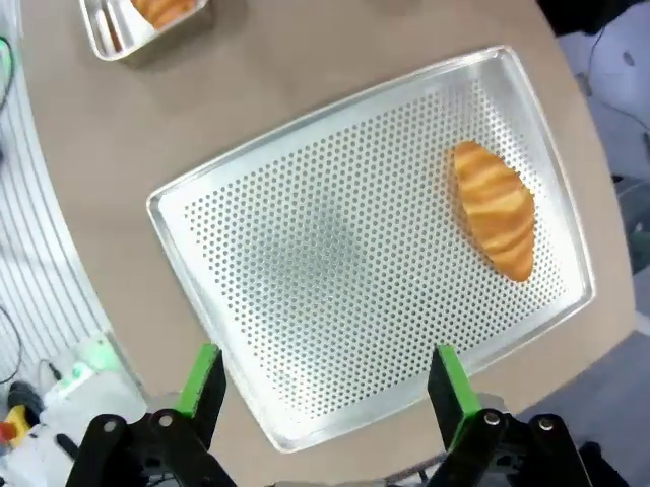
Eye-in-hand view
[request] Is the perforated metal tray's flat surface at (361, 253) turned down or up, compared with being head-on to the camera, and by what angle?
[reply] Down by 8 deg.
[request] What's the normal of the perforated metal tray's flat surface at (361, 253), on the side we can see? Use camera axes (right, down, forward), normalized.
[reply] x=0.02, y=0.11, z=-0.99
